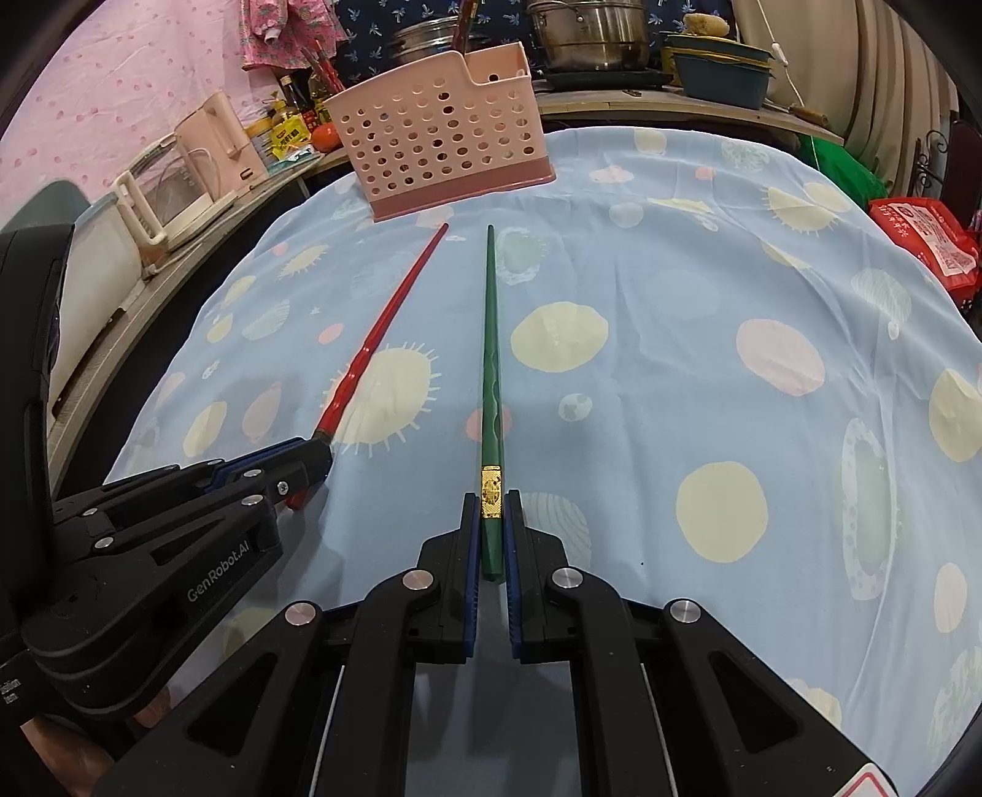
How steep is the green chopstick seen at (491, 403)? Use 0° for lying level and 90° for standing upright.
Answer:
3°.
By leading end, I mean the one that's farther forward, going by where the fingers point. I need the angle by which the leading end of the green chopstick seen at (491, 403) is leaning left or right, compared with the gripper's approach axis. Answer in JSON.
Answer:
{"direction": "left", "degrees": 1}
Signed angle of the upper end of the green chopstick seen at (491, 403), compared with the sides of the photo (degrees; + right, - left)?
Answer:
0
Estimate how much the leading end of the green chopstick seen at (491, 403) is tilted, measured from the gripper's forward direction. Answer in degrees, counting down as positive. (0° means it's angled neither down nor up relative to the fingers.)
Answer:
-35
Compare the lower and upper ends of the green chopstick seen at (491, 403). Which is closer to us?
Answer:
The lower end.
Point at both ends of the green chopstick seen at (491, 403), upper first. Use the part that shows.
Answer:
(490, 225) and (492, 582)
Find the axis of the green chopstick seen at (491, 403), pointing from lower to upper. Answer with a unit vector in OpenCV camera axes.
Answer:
(0.00, -0.74, 0.67)
